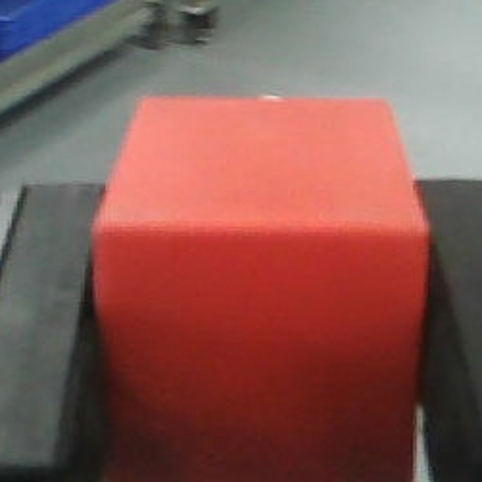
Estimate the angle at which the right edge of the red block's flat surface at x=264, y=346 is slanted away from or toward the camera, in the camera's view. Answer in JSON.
{"direction": "away", "degrees": 1}
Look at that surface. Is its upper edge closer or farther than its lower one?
Closer
